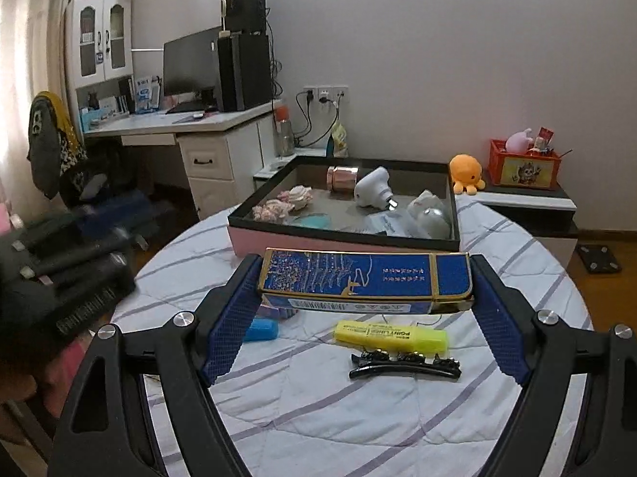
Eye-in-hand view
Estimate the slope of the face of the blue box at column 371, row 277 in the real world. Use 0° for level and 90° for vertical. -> 21 degrees.
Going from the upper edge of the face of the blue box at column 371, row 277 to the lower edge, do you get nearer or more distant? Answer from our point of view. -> Nearer.
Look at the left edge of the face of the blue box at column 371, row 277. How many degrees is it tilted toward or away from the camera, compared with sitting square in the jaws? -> Away from the camera by 3 degrees.
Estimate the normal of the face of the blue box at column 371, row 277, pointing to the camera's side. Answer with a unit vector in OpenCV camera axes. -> x=-0.16, y=-0.56, z=-0.81
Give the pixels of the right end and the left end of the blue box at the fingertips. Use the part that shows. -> column 472, row 280 and column 258, row 278
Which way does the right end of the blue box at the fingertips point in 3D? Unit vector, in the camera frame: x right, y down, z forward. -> x=0.98, y=0.02, z=-0.21
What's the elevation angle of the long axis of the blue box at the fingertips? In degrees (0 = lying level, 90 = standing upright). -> 1 degree.
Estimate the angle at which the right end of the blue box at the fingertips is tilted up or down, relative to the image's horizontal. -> 0 degrees.
